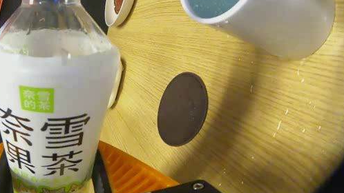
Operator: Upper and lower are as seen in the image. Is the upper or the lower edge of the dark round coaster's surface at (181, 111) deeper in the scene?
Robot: the upper edge
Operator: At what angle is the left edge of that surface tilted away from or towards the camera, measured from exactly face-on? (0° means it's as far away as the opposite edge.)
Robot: 52° away from the camera
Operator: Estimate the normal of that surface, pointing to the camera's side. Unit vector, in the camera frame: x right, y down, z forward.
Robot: [-0.81, -0.15, -0.56]
